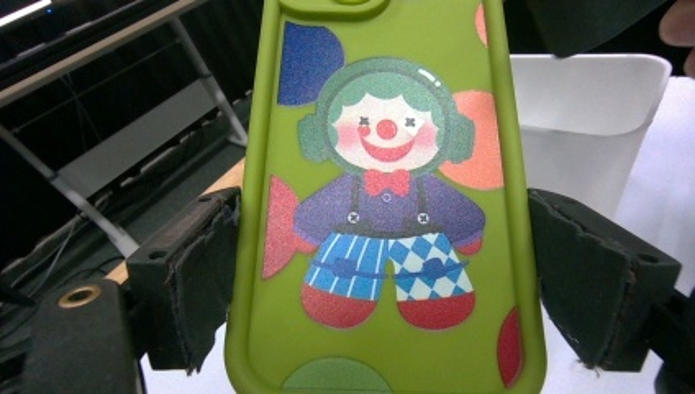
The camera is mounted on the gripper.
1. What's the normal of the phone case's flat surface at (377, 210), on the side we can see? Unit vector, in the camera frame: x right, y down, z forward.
x=0.00, y=-0.27, z=-0.96
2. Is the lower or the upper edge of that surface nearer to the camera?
the lower edge
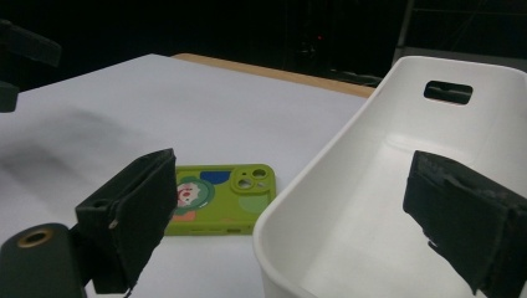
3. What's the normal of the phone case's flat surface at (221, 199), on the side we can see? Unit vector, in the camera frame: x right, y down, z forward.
x=-0.03, y=-0.81, z=-0.59
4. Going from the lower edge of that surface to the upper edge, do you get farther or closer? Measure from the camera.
farther
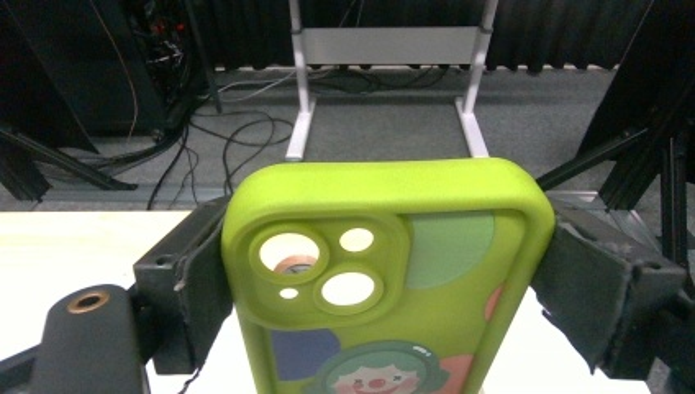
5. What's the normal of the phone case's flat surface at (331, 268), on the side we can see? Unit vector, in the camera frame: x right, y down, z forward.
x=0.10, y=0.50, z=-0.86
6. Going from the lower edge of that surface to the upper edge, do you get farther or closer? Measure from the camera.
closer
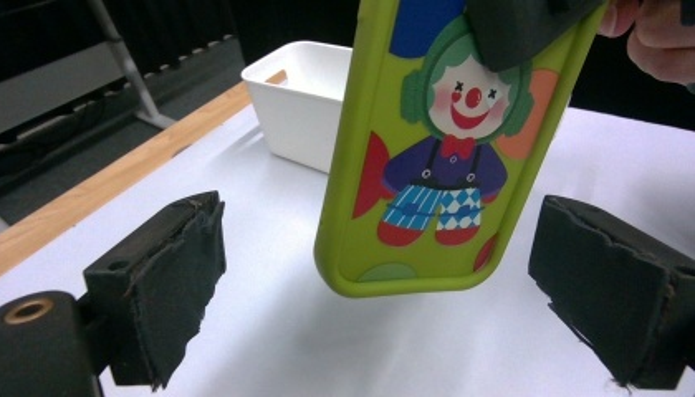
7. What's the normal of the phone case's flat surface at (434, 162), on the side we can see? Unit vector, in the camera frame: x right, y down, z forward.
x=0.33, y=0.42, z=-0.84
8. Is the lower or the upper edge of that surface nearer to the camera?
the upper edge
